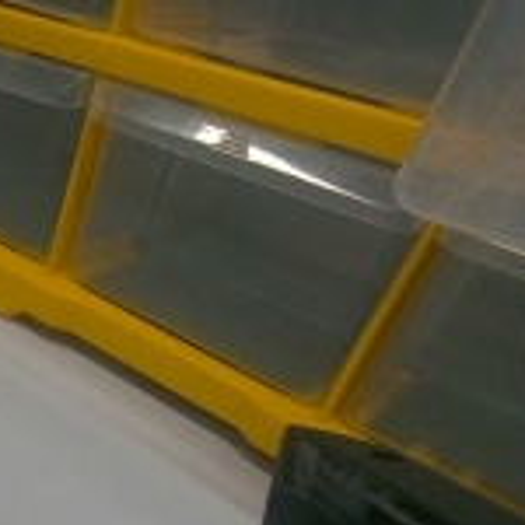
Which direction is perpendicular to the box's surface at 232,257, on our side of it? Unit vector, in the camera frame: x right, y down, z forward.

[-0.45, 0.23, -0.86]

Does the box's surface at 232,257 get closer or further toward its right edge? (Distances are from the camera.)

closer

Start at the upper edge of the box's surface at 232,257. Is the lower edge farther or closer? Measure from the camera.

farther

